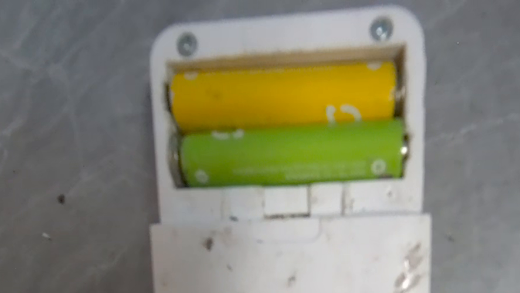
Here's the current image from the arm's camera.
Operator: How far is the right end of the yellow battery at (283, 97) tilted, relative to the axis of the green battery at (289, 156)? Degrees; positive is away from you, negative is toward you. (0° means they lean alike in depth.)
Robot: 0
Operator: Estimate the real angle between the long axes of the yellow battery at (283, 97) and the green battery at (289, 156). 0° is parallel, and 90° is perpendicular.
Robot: 2°
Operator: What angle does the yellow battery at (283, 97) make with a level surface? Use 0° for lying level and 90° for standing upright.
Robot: 4°
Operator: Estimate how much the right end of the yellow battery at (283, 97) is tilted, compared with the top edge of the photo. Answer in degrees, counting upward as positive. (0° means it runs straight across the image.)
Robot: 2
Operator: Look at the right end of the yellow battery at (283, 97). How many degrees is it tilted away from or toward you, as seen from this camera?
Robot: 8° toward
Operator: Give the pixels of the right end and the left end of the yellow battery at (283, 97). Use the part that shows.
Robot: (396, 92) and (169, 101)
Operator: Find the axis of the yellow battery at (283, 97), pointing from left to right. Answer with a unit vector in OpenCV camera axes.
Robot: [0.98, -0.04, -0.19]
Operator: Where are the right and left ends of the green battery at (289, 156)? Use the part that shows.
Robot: (406, 148) and (172, 164)
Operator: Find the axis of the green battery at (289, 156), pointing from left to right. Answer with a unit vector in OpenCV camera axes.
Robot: [0.98, -0.08, -0.19]
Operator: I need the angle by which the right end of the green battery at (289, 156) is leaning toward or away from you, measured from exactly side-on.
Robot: 7° toward
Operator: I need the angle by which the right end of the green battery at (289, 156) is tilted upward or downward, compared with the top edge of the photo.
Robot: 4° up
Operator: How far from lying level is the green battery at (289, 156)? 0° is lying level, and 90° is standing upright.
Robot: 4°
